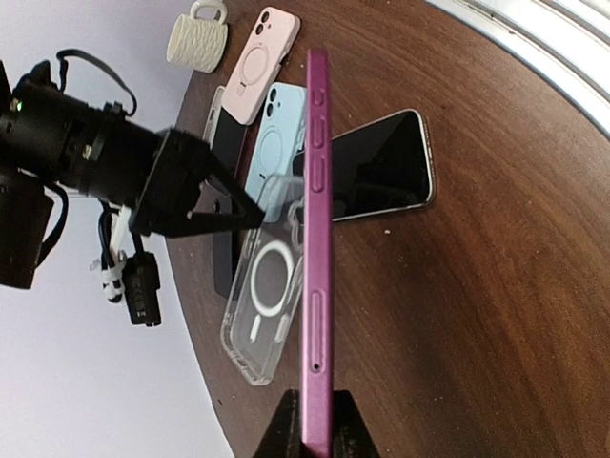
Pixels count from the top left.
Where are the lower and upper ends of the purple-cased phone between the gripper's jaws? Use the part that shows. (318,457) and (317,50)
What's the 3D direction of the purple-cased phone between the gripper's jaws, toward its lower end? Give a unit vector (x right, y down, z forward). x=-0.01, y=0.95, z=-0.31
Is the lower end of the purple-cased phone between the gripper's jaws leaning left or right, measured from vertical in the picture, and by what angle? 0°.
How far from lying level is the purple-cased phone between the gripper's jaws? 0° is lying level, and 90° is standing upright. 12°.
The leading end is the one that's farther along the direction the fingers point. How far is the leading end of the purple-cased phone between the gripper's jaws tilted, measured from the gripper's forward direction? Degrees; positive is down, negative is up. -49
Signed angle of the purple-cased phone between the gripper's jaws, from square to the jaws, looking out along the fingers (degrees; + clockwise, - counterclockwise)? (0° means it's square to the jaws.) 0
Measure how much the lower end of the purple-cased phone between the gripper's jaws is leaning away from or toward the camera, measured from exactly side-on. 21° toward.
